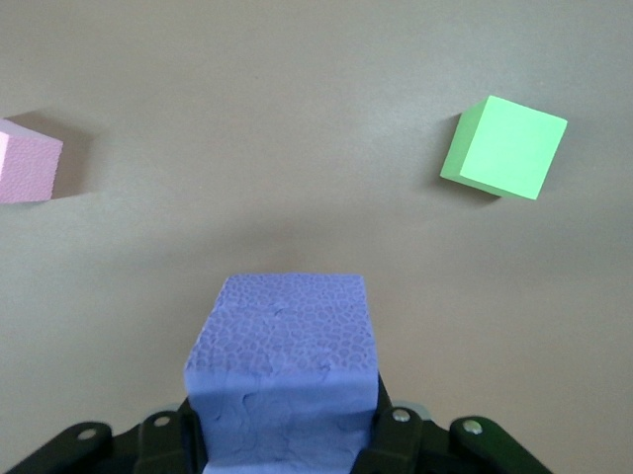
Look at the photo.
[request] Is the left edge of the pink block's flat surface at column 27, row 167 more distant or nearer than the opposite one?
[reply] Nearer
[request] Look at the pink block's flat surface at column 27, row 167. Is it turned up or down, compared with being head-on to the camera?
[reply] Down
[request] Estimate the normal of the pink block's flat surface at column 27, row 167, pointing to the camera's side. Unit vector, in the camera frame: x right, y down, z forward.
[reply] [0.95, 0.30, 0.02]
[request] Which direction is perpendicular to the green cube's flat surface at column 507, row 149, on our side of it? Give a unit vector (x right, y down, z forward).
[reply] [-0.08, 0.17, -0.98]
